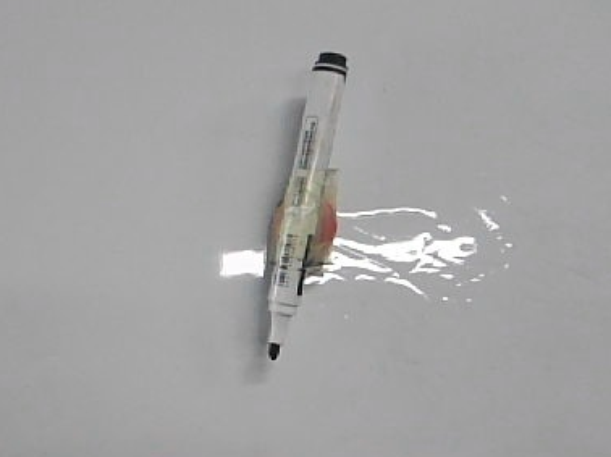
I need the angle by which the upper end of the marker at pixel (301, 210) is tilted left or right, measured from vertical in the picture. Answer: right by 11 degrees
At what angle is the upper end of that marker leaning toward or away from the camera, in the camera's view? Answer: away by 7 degrees
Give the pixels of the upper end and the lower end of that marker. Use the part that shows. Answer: (332, 53) and (272, 359)
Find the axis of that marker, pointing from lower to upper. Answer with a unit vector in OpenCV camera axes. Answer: [0.18, -0.98, 0.10]
